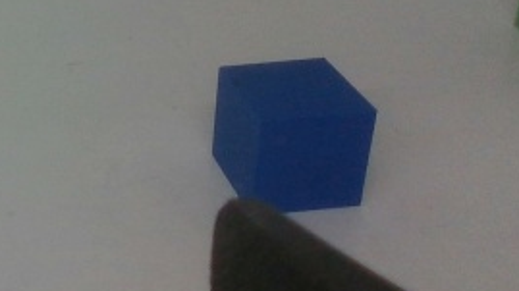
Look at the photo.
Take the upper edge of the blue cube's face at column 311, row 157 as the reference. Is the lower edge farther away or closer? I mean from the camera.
farther away
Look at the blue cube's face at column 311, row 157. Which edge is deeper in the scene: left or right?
right
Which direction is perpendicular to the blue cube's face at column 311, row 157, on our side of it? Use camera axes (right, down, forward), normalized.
x=0.34, y=0.56, z=-0.76
